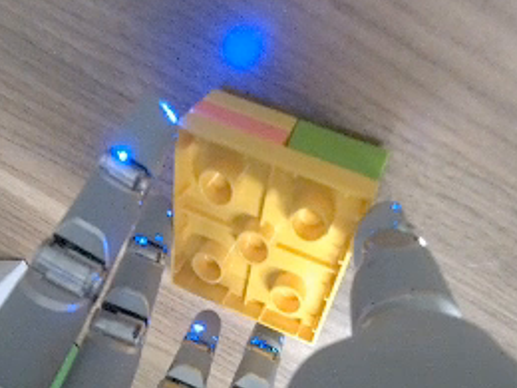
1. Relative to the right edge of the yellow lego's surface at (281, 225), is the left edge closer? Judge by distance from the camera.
no
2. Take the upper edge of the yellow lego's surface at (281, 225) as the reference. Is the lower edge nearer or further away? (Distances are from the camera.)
further away
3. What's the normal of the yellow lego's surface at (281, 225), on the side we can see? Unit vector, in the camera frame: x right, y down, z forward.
[-0.28, 0.37, -0.89]
